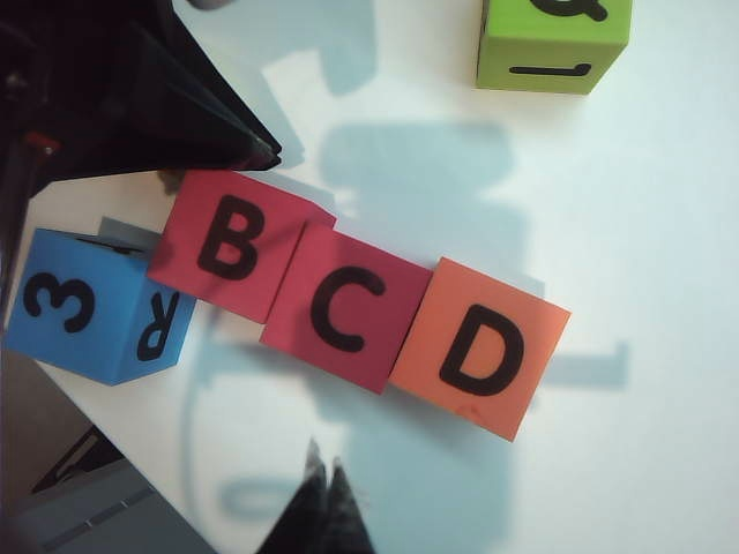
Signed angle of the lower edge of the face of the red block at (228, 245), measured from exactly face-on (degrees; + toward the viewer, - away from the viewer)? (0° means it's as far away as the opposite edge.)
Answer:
4
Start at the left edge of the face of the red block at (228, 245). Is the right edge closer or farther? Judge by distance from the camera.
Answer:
closer
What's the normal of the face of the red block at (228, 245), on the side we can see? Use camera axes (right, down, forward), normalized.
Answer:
(-0.11, 0.00, -0.99)
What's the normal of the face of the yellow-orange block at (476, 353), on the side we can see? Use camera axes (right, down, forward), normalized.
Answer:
(-0.12, 0.00, -0.99)
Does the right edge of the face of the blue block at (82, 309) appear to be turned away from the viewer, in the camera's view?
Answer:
no
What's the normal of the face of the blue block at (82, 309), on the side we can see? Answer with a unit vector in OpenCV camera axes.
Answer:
(-0.13, -0.03, -0.99)
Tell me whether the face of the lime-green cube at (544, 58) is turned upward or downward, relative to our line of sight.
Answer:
down
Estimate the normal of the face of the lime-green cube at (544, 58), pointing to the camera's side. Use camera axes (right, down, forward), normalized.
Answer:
(-0.10, 1.00, -0.01)
